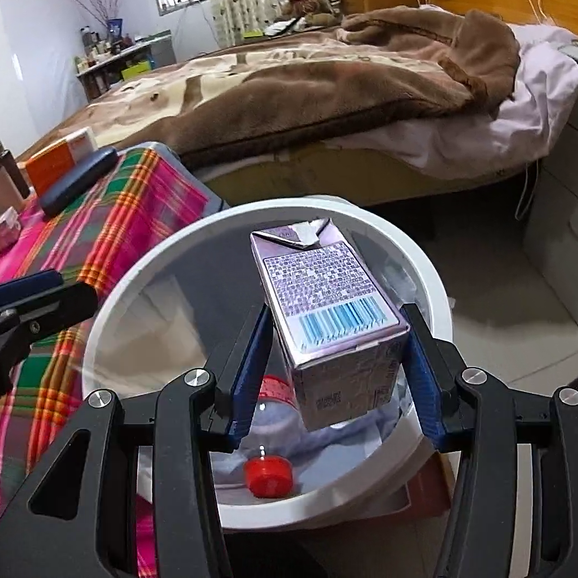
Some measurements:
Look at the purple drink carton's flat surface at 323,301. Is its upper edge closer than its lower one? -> no
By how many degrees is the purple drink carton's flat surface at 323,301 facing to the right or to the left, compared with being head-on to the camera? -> to the left by 3 degrees
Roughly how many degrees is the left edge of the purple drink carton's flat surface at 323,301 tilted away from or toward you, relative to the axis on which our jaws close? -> away from me by 2 degrees
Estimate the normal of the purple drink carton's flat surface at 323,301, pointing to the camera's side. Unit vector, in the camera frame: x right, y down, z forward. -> [-0.10, -0.70, -0.71]
